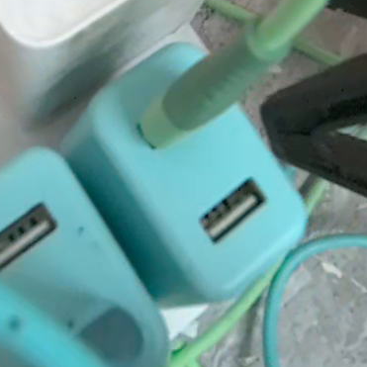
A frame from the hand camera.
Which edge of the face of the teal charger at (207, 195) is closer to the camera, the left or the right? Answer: Left
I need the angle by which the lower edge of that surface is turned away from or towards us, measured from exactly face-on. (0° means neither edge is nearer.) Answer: 4° towards
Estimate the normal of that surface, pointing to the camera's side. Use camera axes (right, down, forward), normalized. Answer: x=0.30, y=-0.08, z=-0.95
